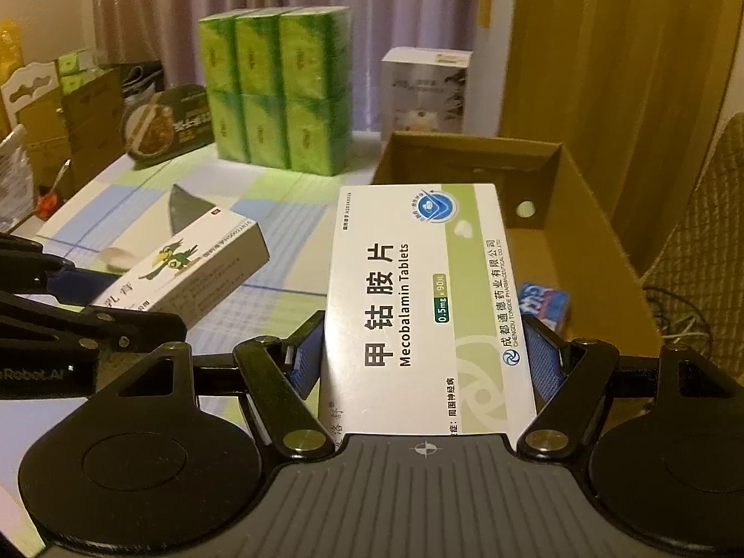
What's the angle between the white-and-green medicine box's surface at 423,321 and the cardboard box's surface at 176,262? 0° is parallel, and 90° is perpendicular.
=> 11 degrees
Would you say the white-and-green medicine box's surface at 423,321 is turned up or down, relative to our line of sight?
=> up
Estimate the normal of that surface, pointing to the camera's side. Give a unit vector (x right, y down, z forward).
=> [-0.08, -0.53, -0.84]
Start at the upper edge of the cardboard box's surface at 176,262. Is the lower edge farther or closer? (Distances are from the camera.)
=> closer
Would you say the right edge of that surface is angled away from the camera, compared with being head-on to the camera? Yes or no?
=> no
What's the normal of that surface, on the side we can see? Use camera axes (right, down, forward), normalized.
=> [-0.09, -0.68, -0.72]
